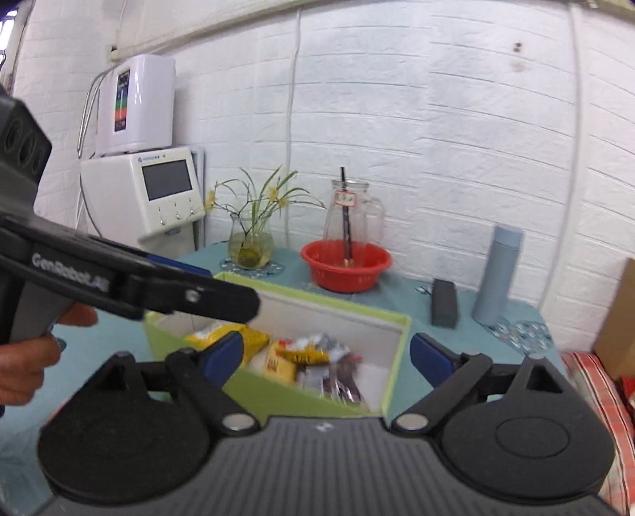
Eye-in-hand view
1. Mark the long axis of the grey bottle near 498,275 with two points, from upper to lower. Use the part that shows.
510,226 and 482,324
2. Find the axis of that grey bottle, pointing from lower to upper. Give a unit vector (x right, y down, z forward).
(0.06, -0.93, -0.35)
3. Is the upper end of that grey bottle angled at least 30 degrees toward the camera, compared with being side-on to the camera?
no
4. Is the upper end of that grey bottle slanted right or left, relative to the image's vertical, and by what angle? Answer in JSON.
{"direction": "right", "degrees": 16}
